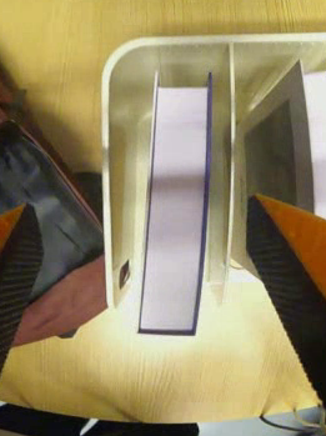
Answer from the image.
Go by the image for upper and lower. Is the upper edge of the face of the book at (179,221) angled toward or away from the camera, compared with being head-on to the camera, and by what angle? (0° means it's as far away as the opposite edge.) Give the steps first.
Normal (right, down, forward): (-0.06, 0.08, -1.00)
Result: toward by 5 deg
